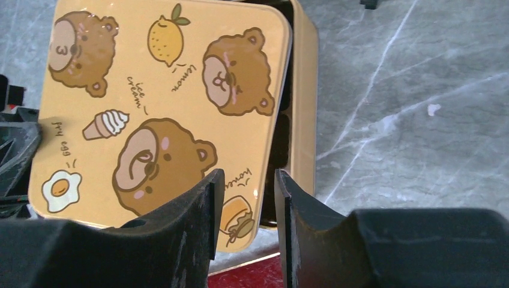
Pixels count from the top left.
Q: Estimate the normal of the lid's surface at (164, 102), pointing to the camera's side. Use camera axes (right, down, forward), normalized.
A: [-0.16, 0.07, -0.99]
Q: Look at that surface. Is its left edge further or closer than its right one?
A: Further.
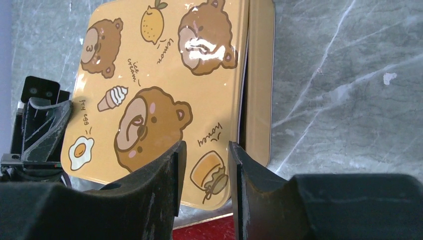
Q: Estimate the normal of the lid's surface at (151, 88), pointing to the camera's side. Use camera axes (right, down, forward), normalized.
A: [-0.41, -0.09, -0.91]
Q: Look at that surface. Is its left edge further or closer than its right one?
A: Further.
